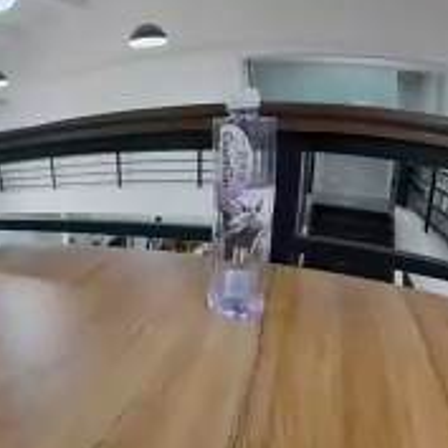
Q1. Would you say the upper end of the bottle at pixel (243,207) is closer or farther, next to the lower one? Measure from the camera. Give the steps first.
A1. Ends: upper (245,89); lower (234,317)
Axis, lower to upper (right, down, forward): [0.04, -0.97, -0.26]
Result: Closer.

